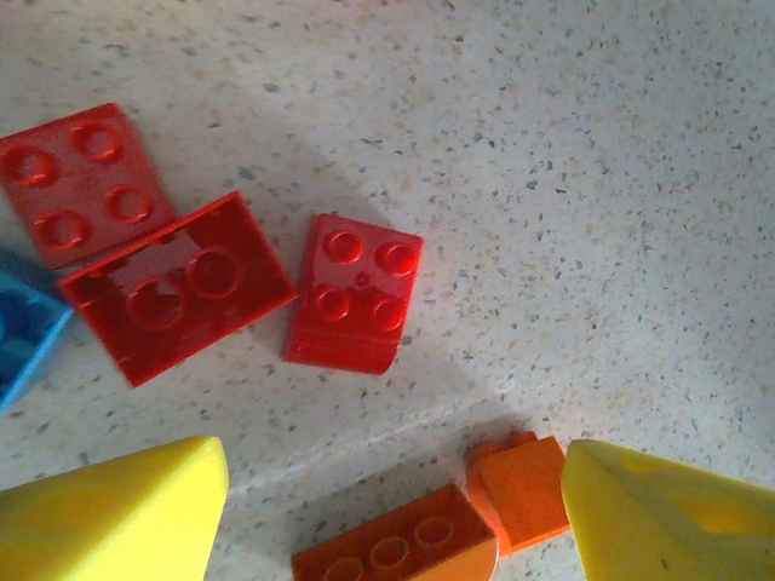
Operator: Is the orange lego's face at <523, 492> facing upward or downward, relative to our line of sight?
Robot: Up.
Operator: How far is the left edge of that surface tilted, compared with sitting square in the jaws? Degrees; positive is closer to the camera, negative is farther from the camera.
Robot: 4
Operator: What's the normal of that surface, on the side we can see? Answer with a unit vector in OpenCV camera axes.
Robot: (0.05, -0.63, -0.78)
